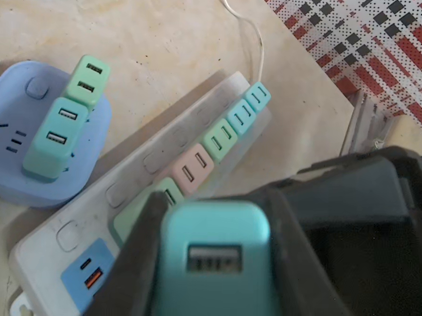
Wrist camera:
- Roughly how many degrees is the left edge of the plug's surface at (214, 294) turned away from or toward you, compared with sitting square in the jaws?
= 1° toward me
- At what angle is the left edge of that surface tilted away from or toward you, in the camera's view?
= 1° toward me
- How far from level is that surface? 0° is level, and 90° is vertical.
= 35°
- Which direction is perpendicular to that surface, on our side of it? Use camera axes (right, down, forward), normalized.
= [0.01, -0.20, -0.98]
